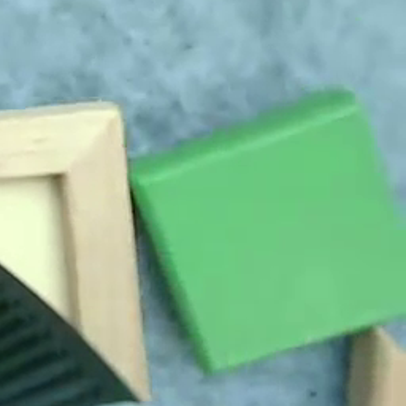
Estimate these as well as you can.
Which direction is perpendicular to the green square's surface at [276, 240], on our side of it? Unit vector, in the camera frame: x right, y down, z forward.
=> (0.26, 0.26, -0.93)
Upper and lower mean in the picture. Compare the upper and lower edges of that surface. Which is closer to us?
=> Upper.
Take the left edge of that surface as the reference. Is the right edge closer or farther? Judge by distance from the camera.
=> Farther.
